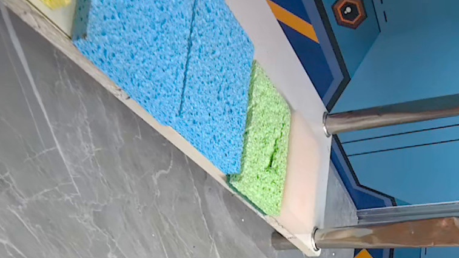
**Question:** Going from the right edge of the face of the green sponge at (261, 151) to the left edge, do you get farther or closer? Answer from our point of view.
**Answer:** closer

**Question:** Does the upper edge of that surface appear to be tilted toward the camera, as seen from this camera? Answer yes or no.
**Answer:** no

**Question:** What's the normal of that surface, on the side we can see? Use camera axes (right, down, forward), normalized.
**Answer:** (0.80, -0.18, -0.57)

